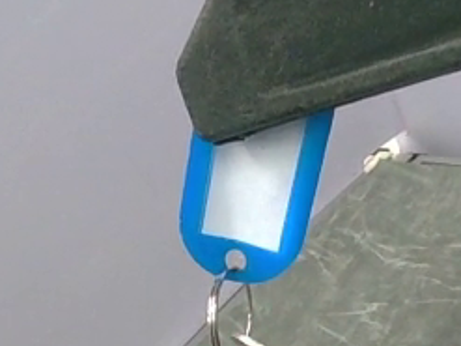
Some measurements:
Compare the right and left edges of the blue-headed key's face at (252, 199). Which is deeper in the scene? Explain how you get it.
Normal (right, down, forward): x=-0.20, y=0.19, z=-0.96
Result: the left edge
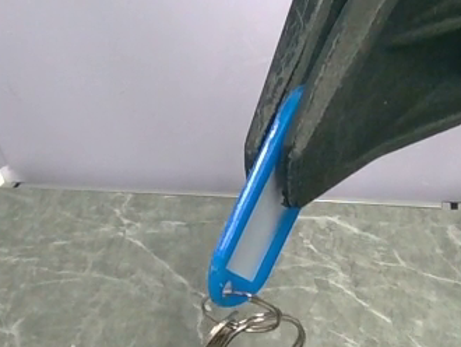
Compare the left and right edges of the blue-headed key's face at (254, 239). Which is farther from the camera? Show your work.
Normal (right, down, forward): x=0.59, y=0.21, z=-0.78
Result: the right edge
